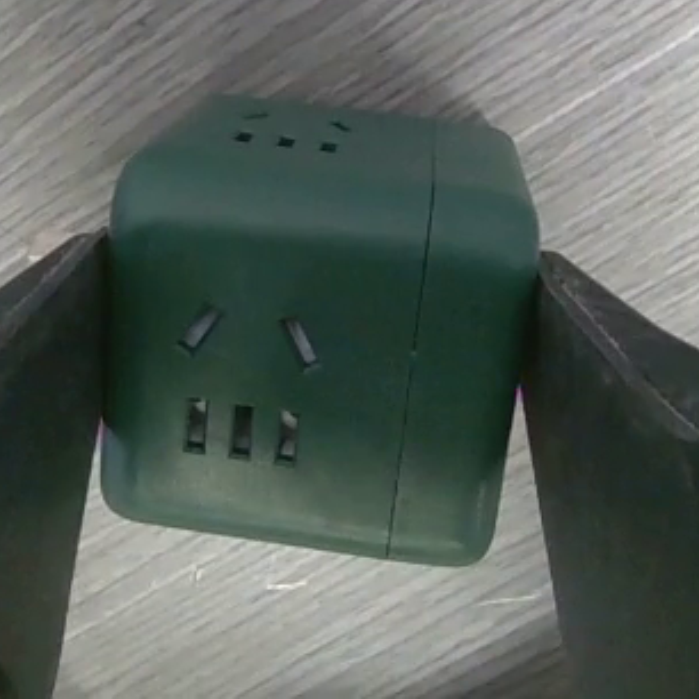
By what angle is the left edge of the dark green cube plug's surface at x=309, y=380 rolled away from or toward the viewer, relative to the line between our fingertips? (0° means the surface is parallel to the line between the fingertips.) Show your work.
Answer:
Normal (right, down, forward): (-0.07, 0.34, -0.94)
Line between the fingertips: (1.00, 0.00, 0.01)
Result: Away by 5°.
